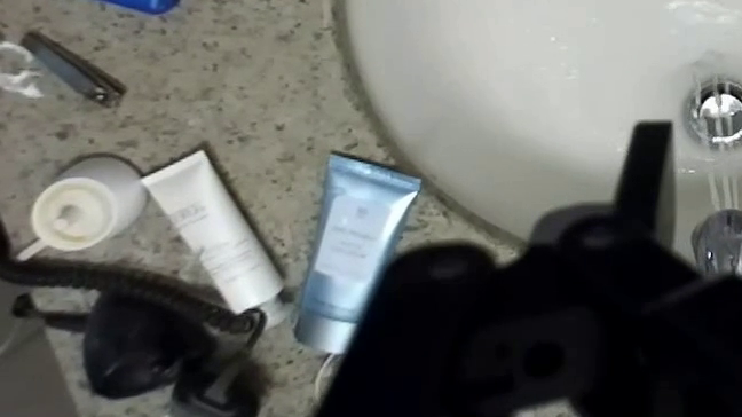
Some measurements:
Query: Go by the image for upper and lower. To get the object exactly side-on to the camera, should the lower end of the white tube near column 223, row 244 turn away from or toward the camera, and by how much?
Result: 0°
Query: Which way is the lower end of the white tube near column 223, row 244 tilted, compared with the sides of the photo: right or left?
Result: right
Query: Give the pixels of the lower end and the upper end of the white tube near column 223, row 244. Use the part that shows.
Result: column 275, row 322 and column 171, row 164
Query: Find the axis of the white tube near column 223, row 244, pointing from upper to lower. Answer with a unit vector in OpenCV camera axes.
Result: x=0.52, y=0.85, z=0.04
